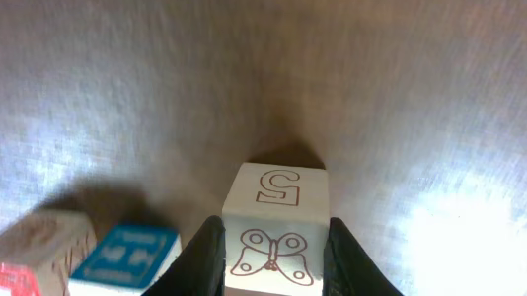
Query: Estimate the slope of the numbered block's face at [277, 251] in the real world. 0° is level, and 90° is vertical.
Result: 7 degrees
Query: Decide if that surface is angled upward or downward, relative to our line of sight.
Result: down
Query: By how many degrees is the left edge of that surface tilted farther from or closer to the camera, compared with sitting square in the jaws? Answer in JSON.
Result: {"direction": "farther", "degrees": 7}
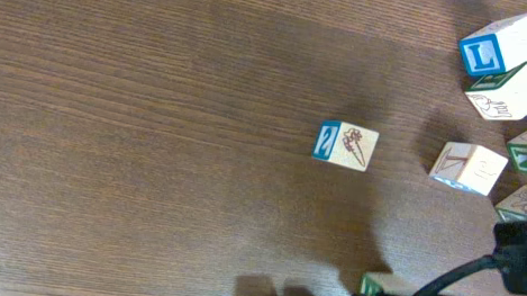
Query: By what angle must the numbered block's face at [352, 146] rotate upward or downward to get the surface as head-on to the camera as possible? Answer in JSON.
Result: {"turn": "up", "degrees": 10}
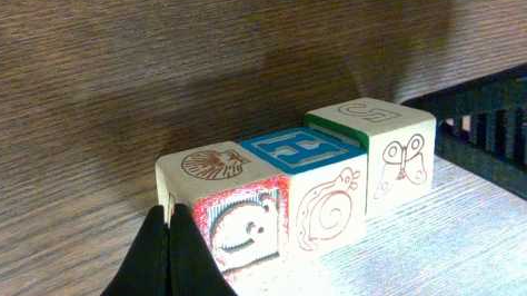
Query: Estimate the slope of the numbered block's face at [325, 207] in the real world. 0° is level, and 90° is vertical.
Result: 1 degree
